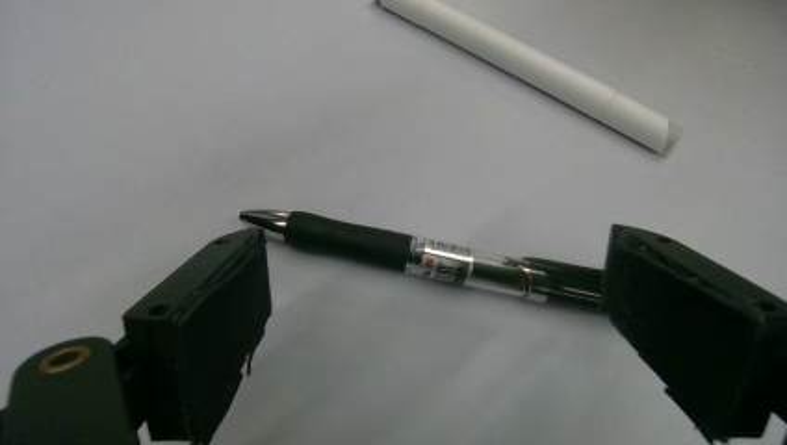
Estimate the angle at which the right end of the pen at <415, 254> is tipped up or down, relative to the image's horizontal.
down by 12 degrees
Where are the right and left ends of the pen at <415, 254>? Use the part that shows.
<601, 295> and <239, 216>
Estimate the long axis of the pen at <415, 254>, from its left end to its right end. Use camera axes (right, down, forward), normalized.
[0.98, 0.21, -0.02]
